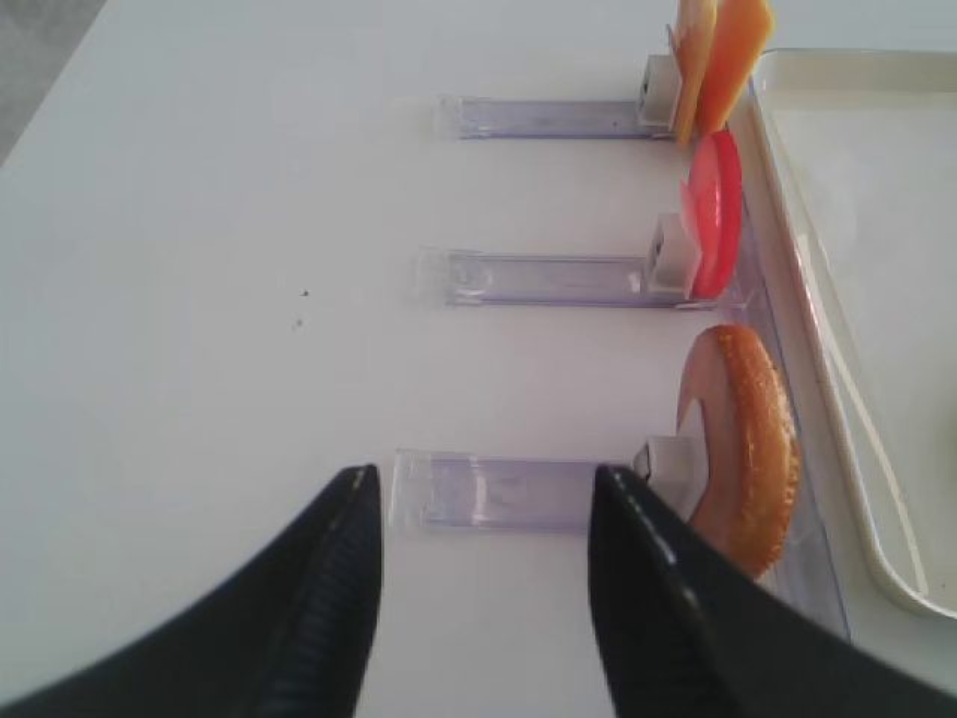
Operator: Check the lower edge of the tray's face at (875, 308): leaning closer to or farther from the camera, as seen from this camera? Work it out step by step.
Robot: Normal (right, down, forward): x=-0.03, y=-0.53, z=-0.85
Result: closer to the camera
